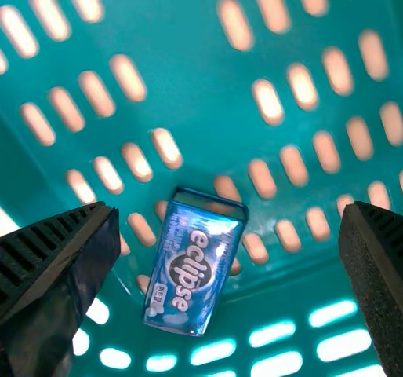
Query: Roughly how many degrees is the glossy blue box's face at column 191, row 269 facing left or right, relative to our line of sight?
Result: 9° left
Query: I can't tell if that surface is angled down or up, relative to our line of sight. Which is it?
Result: down
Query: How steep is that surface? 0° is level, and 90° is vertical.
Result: 5°
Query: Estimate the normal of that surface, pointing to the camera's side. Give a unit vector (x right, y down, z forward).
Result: (-0.12, 0.29, -0.95)
